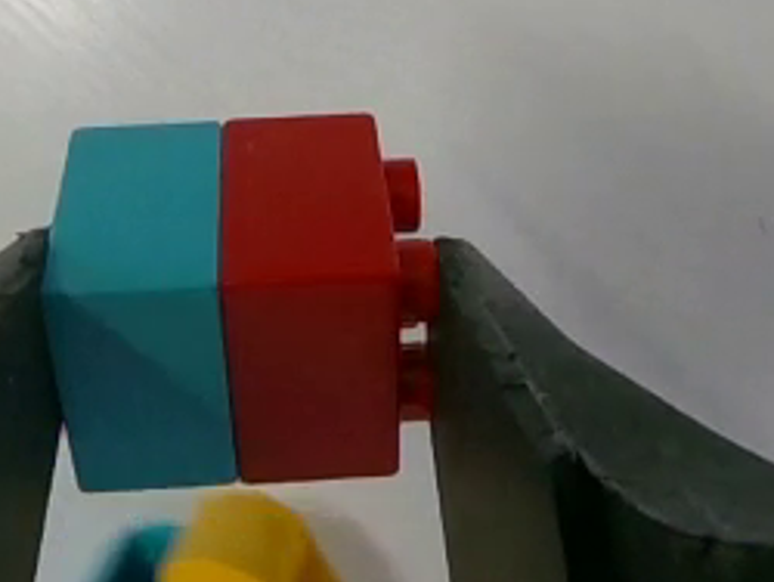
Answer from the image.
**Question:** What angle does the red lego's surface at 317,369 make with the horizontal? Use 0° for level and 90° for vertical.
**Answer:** 20°

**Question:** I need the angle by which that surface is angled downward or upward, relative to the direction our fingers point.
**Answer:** 22° upward

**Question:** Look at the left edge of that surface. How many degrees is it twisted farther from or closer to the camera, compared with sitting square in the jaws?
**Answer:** 1° closer to the camera

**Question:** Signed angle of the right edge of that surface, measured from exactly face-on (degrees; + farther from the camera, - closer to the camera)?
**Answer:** 1

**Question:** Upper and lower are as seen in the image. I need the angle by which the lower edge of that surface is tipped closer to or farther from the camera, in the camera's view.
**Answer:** 40° farther from the camera

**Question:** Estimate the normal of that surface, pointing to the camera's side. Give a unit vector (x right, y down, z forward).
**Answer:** [0.07, 0.59, -0.80]

